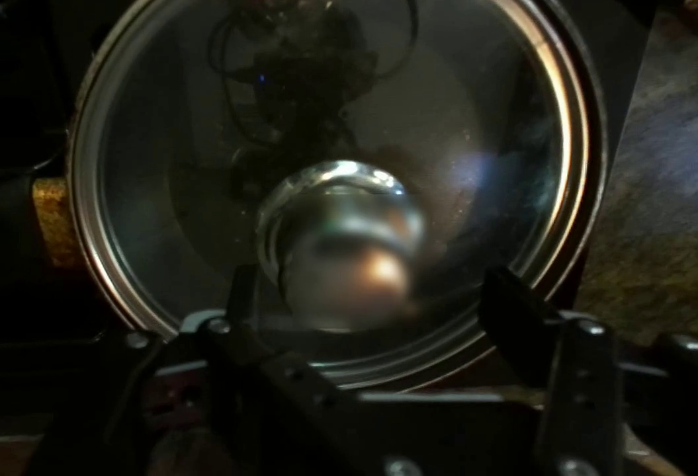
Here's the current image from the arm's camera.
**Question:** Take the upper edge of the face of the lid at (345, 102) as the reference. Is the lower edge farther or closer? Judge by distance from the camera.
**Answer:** Farther

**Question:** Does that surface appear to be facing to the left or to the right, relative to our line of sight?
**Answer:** To the right

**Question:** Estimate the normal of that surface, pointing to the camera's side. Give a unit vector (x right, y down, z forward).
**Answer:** (0.14, 0.52, -0.84)

